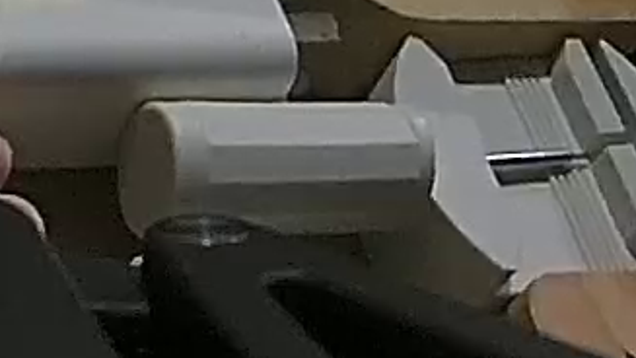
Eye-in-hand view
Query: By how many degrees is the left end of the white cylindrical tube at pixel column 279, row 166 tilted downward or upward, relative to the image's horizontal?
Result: 2° up.
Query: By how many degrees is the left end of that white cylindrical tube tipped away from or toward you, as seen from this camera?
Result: 32° toward.
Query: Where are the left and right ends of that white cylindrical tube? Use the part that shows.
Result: column 119, row 158 and column 437, row 170
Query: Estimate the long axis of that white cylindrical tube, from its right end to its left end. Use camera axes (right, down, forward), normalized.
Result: [-0.83, -0.04, -0.55]
